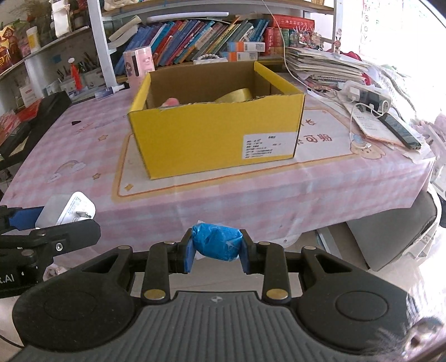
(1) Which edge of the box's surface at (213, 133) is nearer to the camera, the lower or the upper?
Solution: upper
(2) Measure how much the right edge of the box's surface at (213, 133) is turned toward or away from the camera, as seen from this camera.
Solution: 11° away
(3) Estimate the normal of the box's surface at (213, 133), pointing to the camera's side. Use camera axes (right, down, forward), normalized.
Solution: x=0.20, y=0.70, z=-0.69
